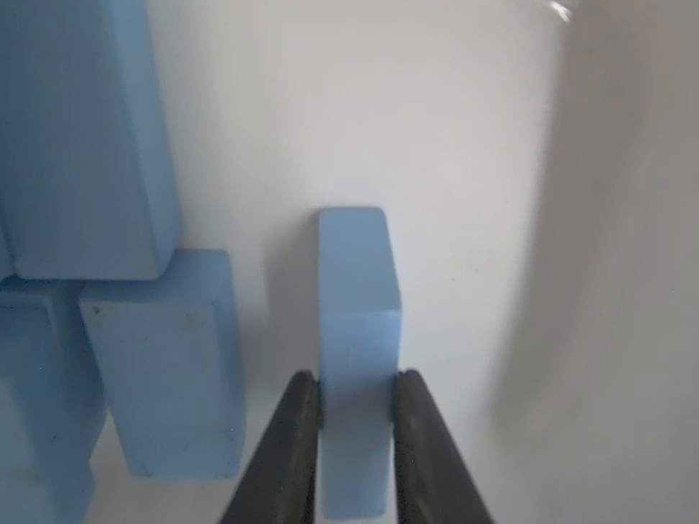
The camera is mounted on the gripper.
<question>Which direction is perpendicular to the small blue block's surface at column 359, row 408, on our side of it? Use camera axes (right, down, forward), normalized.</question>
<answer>x=0.04, y=0.57, z=-0.82</answer>
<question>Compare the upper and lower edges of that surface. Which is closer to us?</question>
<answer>upper</answer>
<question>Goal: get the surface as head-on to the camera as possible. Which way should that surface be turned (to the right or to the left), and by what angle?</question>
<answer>turn it left by 5 degrees</answer>
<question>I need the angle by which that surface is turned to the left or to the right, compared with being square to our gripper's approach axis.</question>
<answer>right by 3 degrees</answer>
